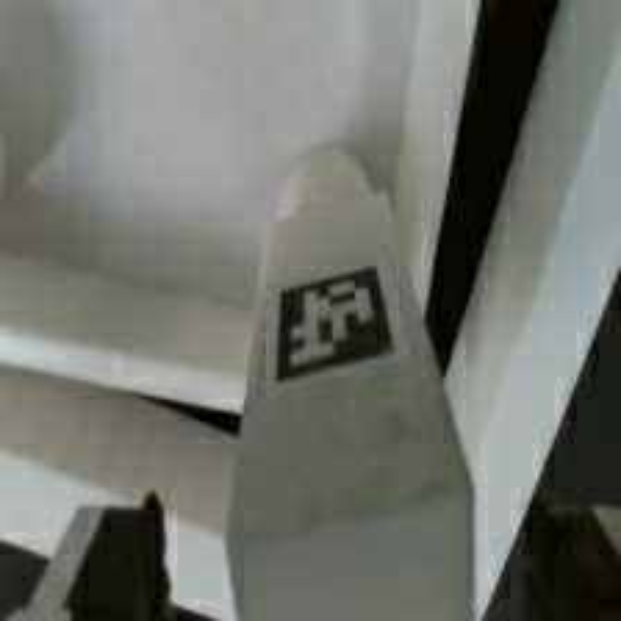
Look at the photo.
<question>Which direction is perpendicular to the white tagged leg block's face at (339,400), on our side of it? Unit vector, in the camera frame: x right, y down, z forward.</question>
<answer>x=-0.15, y=-0.88, z=-0.44</answer>
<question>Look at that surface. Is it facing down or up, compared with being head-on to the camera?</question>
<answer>up</answer>
